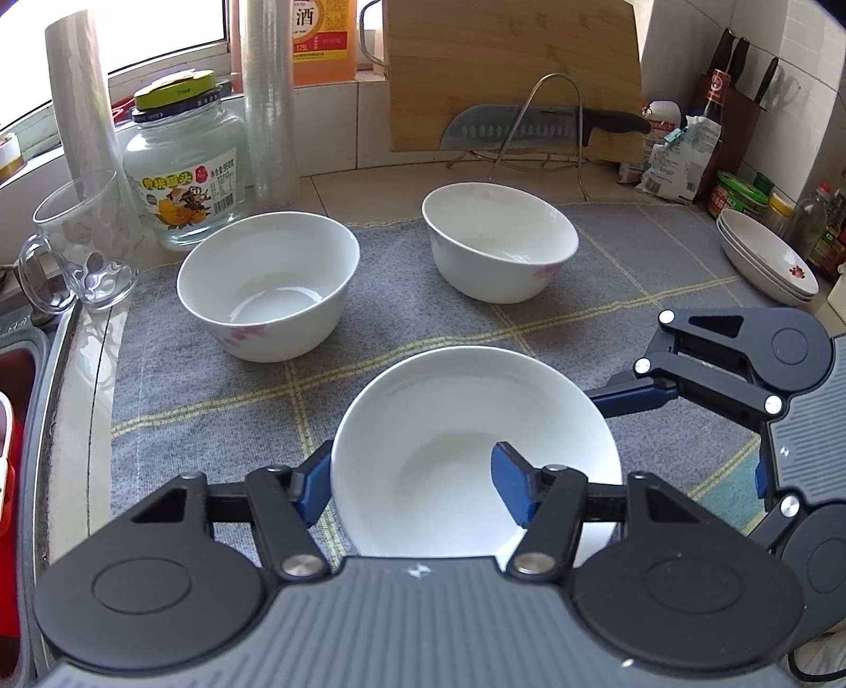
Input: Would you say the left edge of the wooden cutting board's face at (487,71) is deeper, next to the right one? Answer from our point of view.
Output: no
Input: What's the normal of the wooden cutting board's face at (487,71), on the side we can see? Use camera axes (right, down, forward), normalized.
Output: [0.37, 0.40, -0.84]
